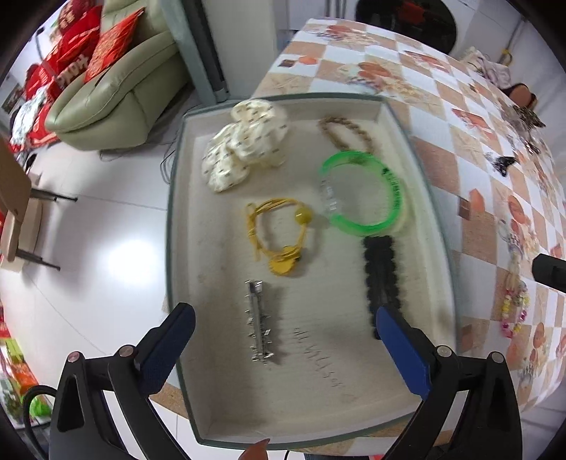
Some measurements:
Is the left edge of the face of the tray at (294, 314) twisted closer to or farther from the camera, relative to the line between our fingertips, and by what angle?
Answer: Farther from the camera by 2°
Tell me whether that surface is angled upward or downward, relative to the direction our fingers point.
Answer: Upward
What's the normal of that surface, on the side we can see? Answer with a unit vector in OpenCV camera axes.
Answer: [-0.04, -0.31, -0.95]
